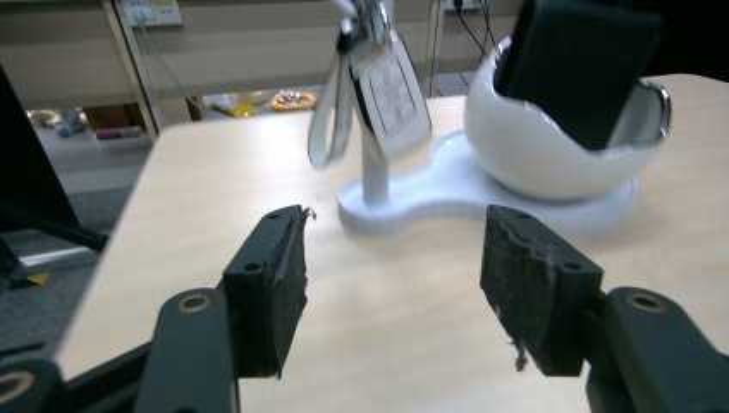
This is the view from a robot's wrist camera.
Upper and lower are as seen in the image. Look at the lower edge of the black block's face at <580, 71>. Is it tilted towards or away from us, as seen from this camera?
Away from us.

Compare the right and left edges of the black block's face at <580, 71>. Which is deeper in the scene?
The right edge.

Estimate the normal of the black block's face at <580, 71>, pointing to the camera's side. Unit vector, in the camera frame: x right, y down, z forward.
x=0.13, y=0.43, z=-0.89

